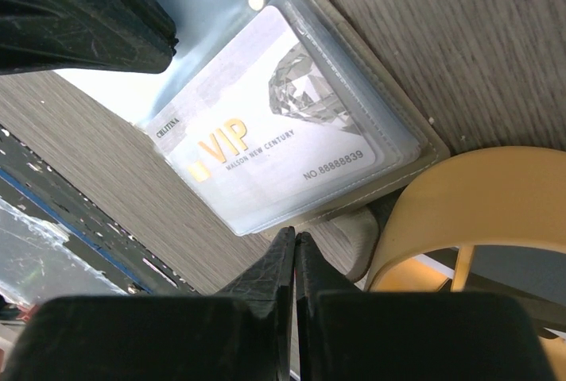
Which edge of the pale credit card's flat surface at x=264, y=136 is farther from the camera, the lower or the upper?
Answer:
lower
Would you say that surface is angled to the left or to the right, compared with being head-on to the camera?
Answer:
left
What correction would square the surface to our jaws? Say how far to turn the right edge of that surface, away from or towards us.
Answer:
turn it 22° away from us
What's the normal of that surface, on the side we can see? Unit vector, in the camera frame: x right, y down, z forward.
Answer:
x=-0.40, y=0.61, z=-0.68
